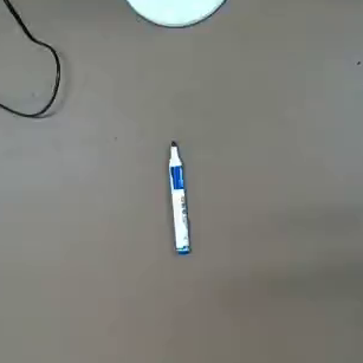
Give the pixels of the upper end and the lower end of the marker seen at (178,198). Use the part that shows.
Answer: (173,142) and (183,254)
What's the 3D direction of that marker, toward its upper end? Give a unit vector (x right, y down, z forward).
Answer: x=-0.09, y=-1.00, z=0.02
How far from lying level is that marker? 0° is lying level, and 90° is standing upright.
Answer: 1 degree.
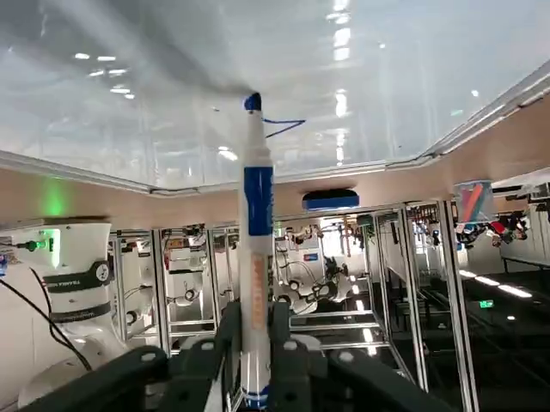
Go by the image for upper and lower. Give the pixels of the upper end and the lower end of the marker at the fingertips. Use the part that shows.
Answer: (257,93) and (254,409)
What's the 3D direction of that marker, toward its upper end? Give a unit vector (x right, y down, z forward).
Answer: x=0.01, y=-1.00, z=-0.08
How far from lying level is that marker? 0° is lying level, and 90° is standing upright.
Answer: 79 degrees.
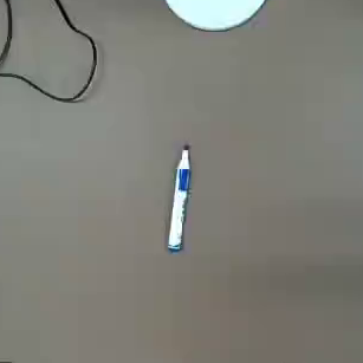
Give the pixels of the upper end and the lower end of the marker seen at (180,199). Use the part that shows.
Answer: (187,145) and (173,251)
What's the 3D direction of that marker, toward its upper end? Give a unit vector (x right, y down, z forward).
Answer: x=0.12, y=-0.99, z=-0.03
